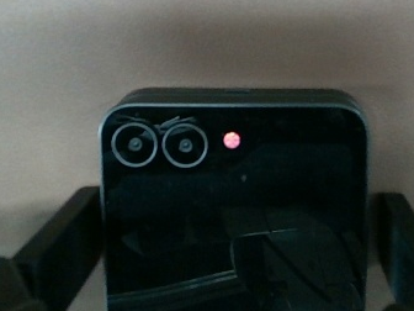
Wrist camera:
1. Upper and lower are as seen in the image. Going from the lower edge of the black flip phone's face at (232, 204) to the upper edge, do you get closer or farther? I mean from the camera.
closer
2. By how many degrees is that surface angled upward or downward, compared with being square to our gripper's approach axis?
0 degrees
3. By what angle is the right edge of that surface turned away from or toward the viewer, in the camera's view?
toward the viewer by 4 degrees
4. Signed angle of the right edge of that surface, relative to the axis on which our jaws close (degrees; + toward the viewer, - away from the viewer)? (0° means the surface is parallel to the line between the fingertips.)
-1
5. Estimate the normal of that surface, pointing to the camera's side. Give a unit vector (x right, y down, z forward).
(-0.11, 0.36, -0.93)
